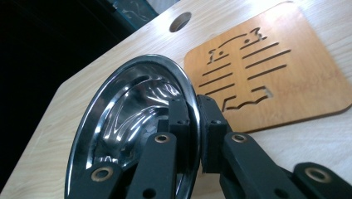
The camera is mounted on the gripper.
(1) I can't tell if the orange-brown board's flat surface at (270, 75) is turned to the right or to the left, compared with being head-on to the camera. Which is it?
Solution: left
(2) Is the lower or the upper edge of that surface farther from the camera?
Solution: upper
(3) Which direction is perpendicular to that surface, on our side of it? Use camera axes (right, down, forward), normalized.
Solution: (-0.59, -0.48, -0.65)
